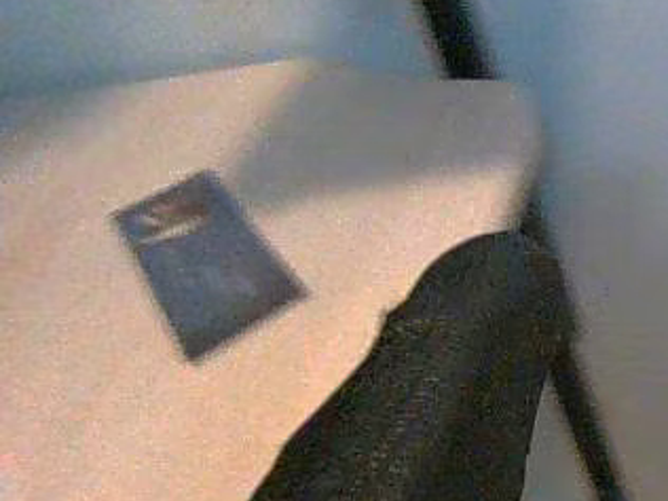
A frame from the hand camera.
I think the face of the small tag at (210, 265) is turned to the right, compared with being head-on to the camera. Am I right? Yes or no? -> no
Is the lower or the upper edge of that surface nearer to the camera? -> lower
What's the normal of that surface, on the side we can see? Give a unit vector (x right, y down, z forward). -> x=-0.45, y=-0.69, z=-0.56
